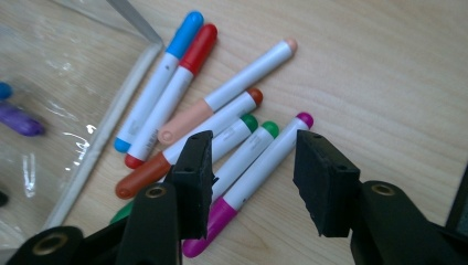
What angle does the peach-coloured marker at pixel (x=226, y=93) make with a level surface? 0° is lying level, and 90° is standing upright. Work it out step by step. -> Ends: left (x=159, y=141); right (x=296, y=42)
Axis, right to left (right, down, forward): (-0.80, 0.59, -0.09)
Up: (-0.09, -0.21, -0.97)
Result: 2 deg.
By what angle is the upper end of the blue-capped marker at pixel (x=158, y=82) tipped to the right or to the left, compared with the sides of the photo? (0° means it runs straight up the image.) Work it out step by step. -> Ends: upper (x=199, y=12); lower (x=117, y=150)
Result: 30 deg right.
